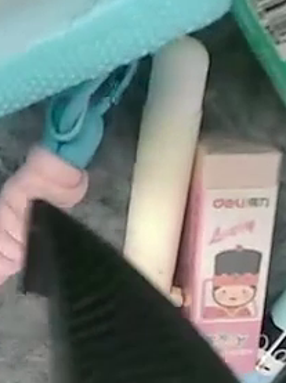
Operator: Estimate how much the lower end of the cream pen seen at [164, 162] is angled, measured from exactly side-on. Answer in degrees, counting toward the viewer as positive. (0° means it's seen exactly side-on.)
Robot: -22
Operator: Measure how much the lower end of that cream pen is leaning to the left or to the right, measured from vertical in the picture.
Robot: 9° left
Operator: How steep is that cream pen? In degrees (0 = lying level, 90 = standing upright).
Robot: 5°
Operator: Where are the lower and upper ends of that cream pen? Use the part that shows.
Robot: [143, 288] and [185, 37]
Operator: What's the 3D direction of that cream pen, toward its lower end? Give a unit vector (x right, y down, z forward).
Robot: (-0.15, 0.90, 0.40)
